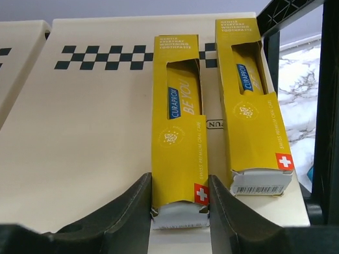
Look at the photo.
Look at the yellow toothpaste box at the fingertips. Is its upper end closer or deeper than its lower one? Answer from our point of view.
Deeper
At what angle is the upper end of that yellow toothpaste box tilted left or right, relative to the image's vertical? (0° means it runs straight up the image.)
3° left
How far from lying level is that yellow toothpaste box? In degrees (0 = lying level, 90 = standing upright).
3°
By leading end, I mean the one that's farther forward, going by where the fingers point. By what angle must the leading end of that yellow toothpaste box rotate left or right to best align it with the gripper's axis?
Turn it 4° right
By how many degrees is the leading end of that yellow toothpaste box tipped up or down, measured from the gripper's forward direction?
3° up
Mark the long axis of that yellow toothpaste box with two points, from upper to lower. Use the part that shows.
x=174, y=35 and x=183, y=227
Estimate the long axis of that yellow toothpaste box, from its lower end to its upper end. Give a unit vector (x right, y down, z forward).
(-0.01, -0.75, 0.67)
